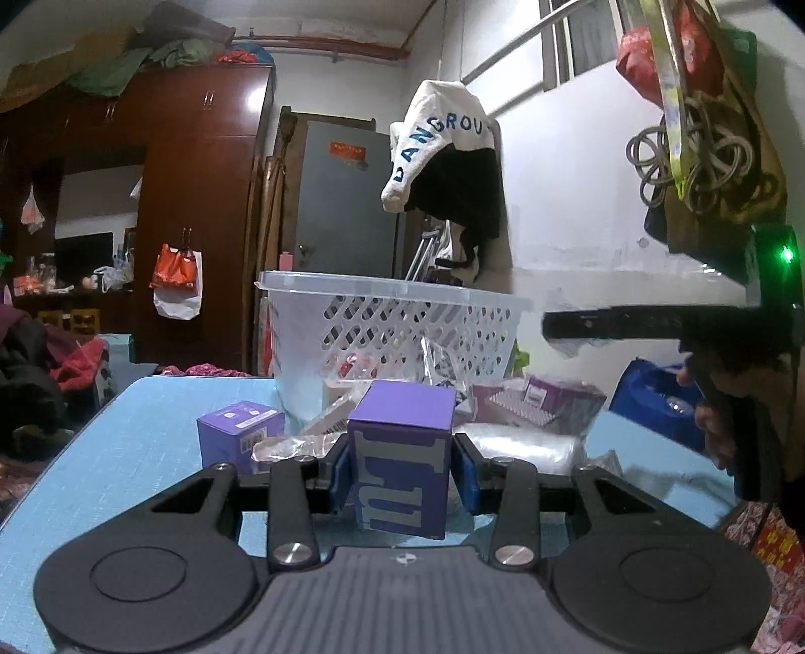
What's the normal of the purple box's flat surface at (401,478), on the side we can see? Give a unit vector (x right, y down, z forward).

(-0.20, 0.18, -0.96)

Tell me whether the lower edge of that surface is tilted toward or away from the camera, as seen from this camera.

away

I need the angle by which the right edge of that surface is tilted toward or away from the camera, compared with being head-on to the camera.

14° toward

